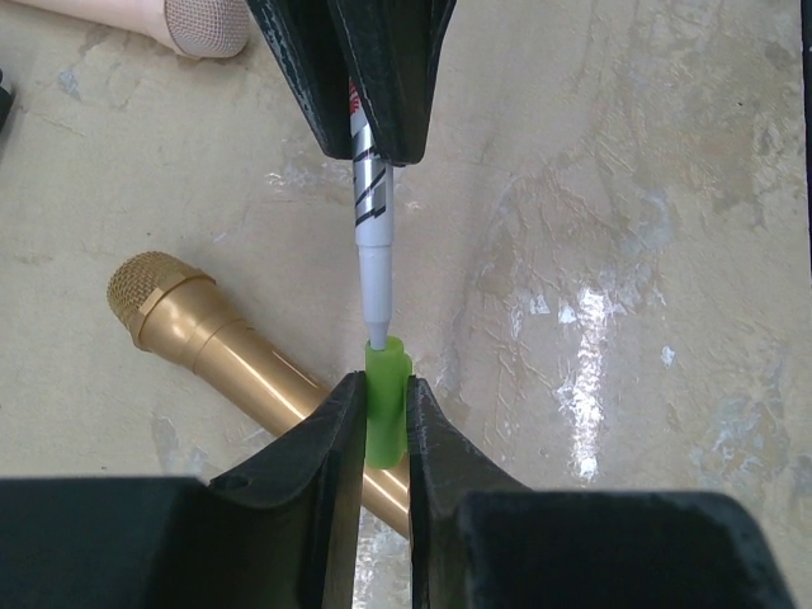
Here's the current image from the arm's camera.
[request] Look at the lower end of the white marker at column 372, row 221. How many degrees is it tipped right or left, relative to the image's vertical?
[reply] 5° right.
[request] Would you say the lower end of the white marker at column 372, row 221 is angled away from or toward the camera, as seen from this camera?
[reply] Away.
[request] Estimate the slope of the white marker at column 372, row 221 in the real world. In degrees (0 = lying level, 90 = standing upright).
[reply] 32°.
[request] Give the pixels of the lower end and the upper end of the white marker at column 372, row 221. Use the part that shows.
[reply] column 383, row 349 and column 361, row 82
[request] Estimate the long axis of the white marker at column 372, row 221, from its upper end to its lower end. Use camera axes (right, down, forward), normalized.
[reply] x=0.06, y=0.94, z=0.32
